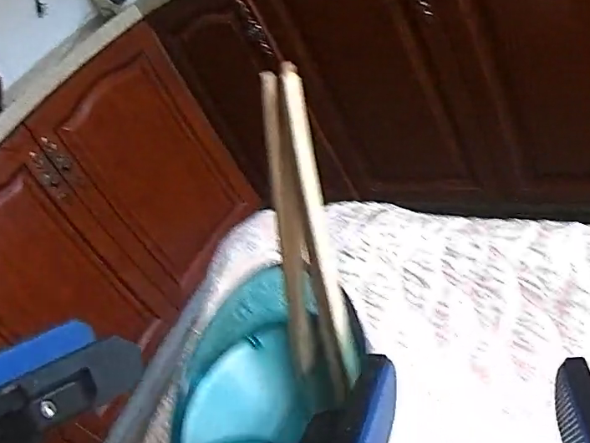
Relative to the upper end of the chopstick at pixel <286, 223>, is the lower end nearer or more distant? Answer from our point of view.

More distant

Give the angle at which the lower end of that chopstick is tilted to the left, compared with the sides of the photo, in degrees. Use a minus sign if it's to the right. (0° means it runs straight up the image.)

-7

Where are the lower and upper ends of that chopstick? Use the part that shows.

<309, 374> and <274, 71>

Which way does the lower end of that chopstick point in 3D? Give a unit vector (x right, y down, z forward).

x=0.10, y=0.89, z=0.44

